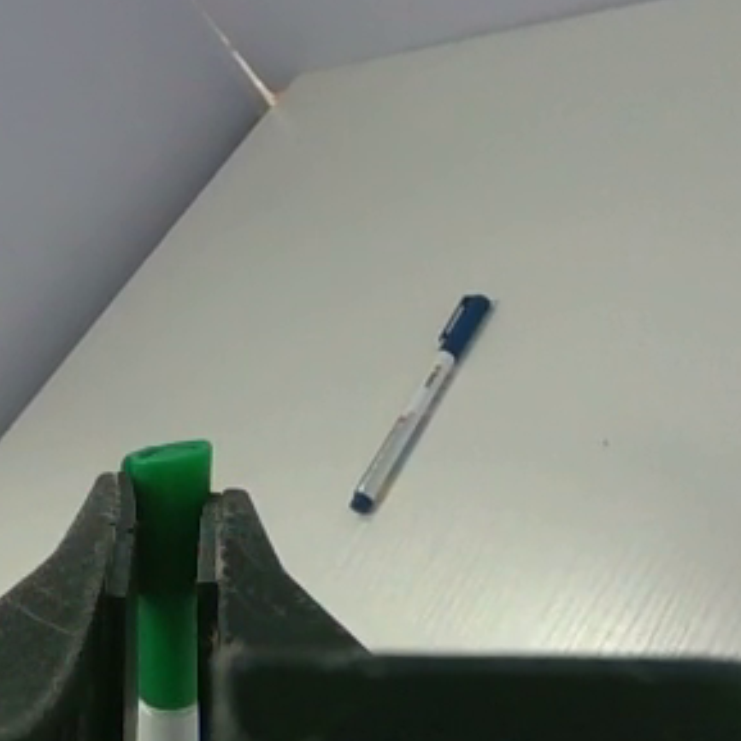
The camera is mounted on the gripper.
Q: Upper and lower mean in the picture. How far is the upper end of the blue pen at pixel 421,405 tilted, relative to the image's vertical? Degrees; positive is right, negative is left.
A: 30
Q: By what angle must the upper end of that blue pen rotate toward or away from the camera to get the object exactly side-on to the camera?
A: Turn it 25 degrees toward the camera.
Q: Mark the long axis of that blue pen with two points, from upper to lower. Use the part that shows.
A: 484,295 and 359,513
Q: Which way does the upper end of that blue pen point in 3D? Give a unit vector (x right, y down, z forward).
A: [0.47, -0.78, 0.41]
